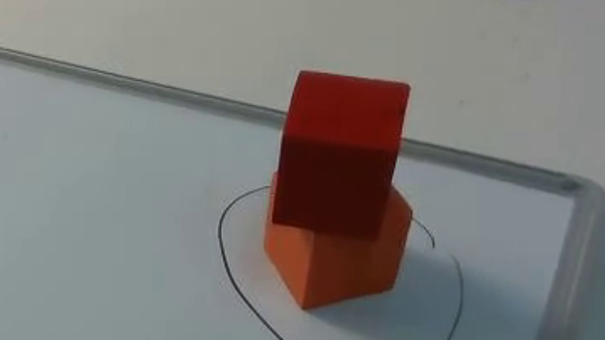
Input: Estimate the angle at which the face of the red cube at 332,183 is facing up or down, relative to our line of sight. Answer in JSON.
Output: {"direction": "down", "degrees": 38}
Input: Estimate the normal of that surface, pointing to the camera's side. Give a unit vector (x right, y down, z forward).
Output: [-0.18, 0.60, -0.78]
